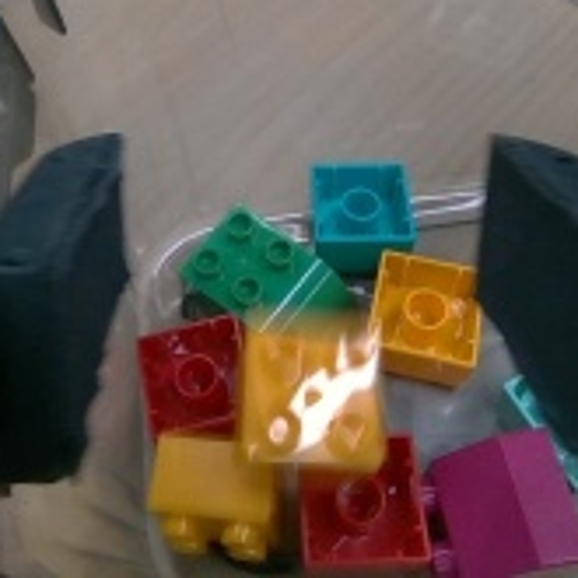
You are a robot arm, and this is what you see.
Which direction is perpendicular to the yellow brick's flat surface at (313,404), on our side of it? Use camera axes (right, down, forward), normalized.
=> [-0.02, -0.33, -0.95]
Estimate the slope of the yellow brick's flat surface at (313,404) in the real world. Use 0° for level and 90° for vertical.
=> 7 deg
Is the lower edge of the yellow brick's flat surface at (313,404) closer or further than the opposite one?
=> closer
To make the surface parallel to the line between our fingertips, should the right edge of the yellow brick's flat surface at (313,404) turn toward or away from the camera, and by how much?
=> turn it away from the camera by 4 deg
